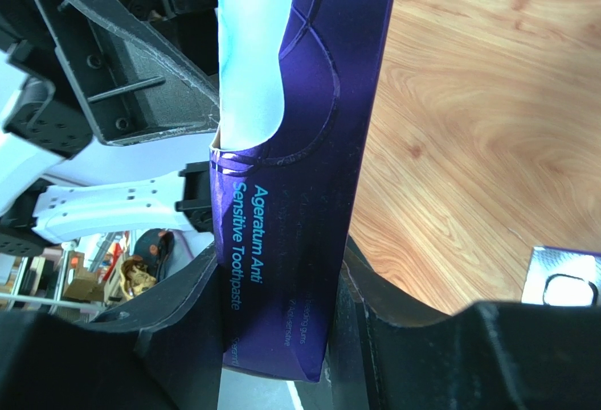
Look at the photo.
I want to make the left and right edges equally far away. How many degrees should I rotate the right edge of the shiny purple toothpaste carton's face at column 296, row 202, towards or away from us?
turn it away from us by 5 degrees
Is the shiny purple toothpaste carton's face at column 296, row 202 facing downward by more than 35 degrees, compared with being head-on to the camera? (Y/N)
N
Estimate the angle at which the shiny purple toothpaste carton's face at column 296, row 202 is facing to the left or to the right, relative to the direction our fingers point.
left by 8 degrees
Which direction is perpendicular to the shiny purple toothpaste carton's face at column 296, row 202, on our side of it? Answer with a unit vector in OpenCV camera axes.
[-0.08, 0.42, -0.90]
